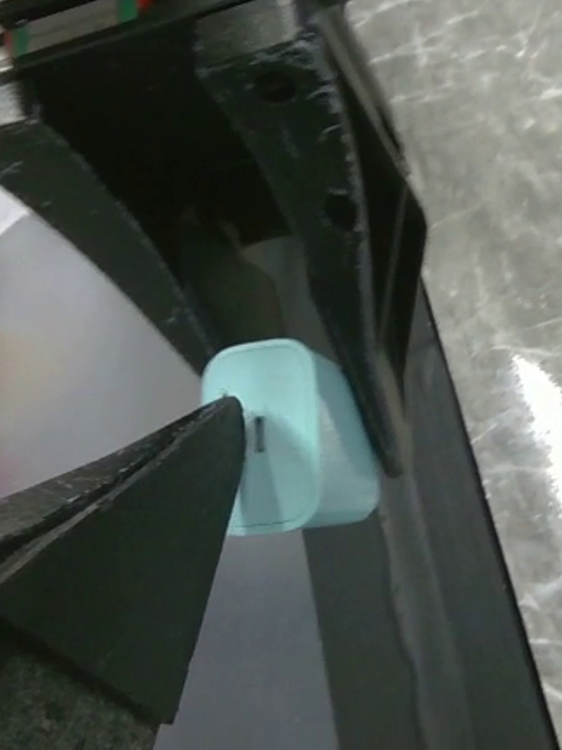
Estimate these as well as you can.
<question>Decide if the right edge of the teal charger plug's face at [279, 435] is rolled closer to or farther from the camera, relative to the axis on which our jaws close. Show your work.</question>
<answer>Normal (right, down, forward): x=-0.37, y=-0.23, z=-0.90
Line between the fingertips: x=0.97, y=0.01, z=-0.24
Result: closer</answer>
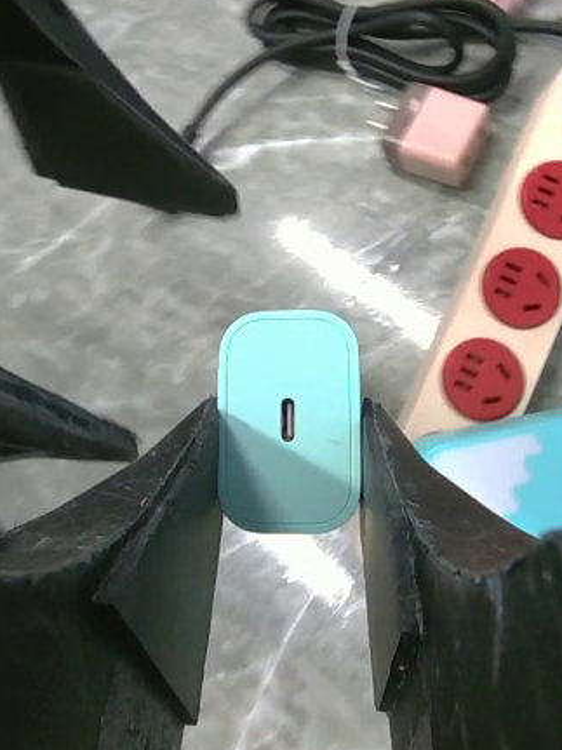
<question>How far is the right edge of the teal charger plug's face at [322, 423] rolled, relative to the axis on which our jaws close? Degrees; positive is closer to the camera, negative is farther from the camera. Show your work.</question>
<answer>Normal (right, down, forward): x=-0.13, y=-0.10, z=-0.99
Line between the fingertips: x=1.00, y=0.00, z=-0.06
Result: 4</answer>
